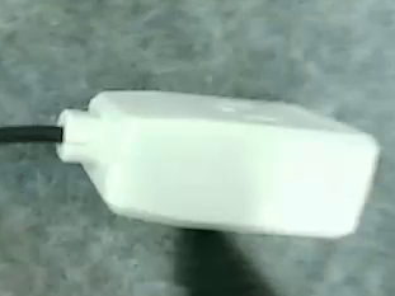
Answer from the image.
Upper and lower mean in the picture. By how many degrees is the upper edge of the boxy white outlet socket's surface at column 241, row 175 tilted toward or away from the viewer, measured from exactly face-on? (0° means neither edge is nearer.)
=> 15° toward the viewer
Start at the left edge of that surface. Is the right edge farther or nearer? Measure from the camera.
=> Farther
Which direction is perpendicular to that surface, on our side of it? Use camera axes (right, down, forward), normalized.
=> (0.27, 0.20, -0.94)
